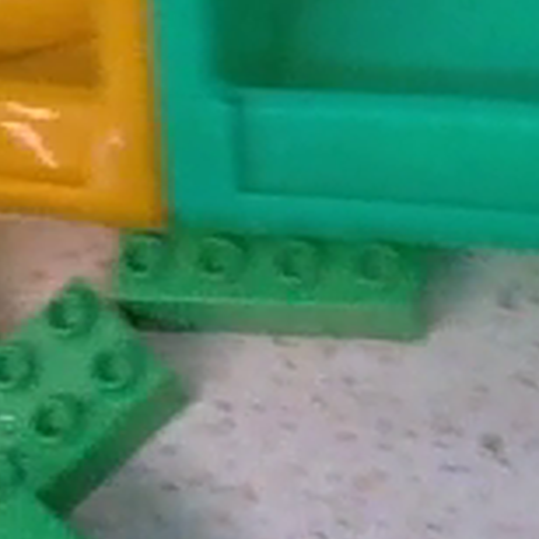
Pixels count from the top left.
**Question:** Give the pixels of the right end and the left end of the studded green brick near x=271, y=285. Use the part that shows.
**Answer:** x=427, y=294 and x=114, y=275

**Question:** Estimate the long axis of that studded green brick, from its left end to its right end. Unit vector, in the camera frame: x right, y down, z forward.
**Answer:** (0.97, 0.05, -0.23)

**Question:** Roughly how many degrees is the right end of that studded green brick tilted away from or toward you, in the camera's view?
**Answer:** 13° toward

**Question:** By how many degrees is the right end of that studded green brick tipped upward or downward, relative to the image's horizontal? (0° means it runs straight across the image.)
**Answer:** 3° down

